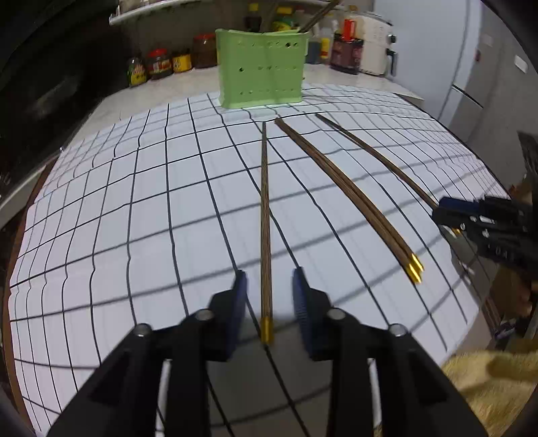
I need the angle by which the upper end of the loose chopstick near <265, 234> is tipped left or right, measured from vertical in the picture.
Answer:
Left by 1°.
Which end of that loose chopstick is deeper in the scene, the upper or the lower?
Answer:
Upper.
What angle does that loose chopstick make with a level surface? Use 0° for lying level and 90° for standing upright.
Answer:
0°.
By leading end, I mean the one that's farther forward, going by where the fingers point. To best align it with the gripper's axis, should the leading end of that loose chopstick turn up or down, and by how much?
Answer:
Turn it down by 39°.
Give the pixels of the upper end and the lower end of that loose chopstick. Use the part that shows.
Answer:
<263, 122> and <267, 345>
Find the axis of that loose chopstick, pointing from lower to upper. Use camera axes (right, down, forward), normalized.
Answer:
[-0.02, -0.79, 0.61]
